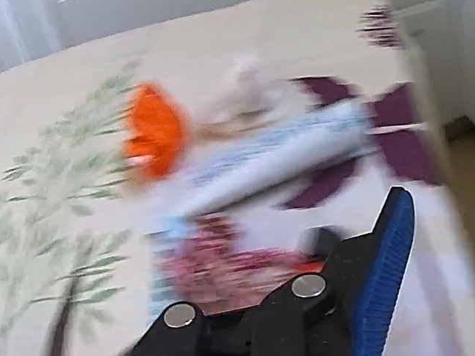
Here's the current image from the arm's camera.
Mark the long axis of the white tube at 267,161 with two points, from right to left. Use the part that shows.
369,115 and 167,207
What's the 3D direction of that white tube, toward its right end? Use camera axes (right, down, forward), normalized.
[0.87, -0.39, -0.30]
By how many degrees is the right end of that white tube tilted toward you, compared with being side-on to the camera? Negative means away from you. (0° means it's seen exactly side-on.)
14
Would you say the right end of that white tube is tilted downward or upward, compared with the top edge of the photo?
up
